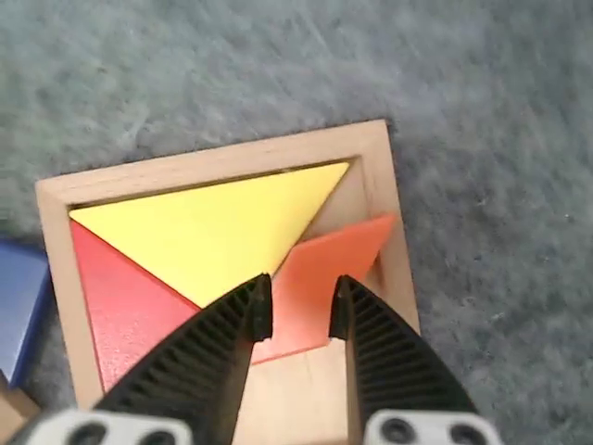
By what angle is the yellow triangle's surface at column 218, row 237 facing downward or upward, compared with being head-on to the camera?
5° down.
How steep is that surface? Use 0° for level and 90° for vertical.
2°.
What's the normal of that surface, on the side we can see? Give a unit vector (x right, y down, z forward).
(0.00, 0.05, -1.00)
